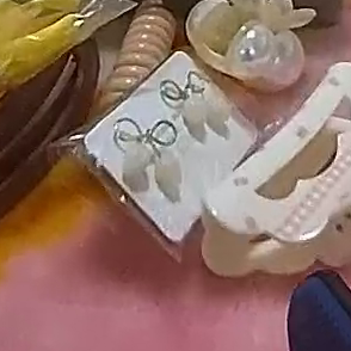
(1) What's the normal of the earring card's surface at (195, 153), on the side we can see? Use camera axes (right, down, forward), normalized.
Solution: (0.62, -0.33, -0.71)
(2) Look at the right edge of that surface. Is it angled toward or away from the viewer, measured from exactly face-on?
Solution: Away
